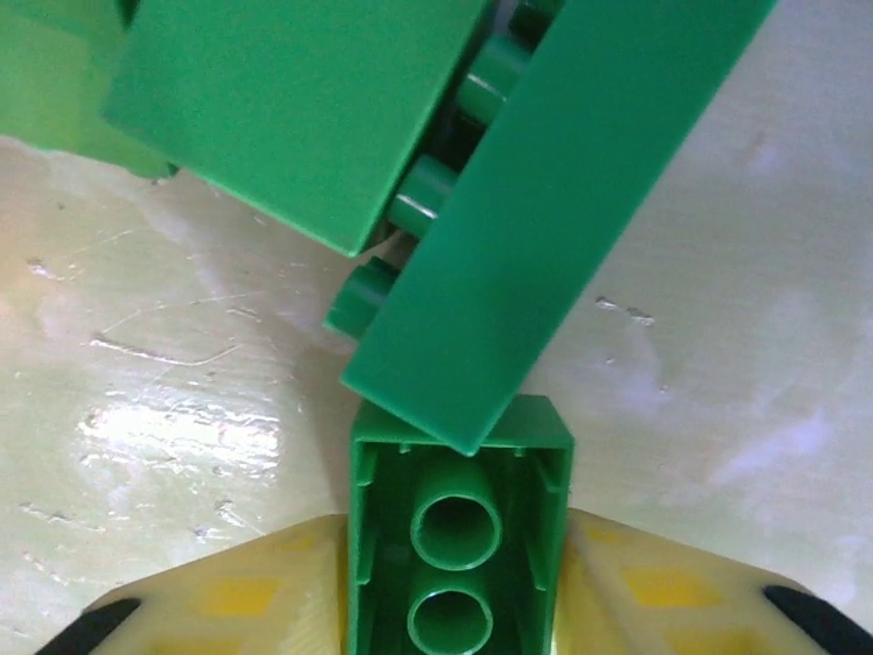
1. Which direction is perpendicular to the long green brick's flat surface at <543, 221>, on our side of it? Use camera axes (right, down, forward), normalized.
x=0.00, y=0.20, z=-0.98
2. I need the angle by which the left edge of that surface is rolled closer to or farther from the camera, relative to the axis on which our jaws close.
closer to the camera by 1 deg
